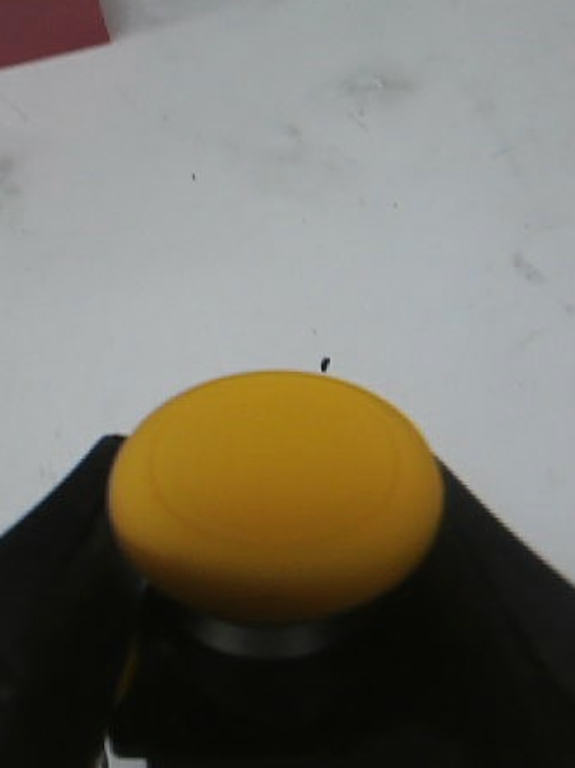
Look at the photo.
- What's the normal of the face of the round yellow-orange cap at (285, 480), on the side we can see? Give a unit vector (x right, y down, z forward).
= x=0.01, y=-0.76, z=-0.65
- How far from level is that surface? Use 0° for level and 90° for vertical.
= 34°.
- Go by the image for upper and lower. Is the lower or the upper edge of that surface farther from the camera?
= The upper edge.
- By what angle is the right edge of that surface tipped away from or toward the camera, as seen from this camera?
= 1° away from the camera.
